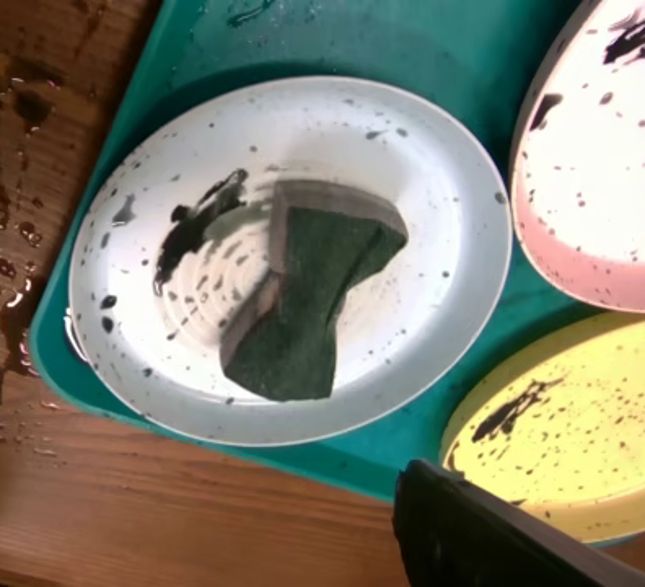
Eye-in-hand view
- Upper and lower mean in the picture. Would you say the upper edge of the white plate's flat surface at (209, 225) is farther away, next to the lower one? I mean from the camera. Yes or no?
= no
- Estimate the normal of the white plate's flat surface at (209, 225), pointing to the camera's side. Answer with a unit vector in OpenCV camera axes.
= (0.27, 0.55, -0.79)
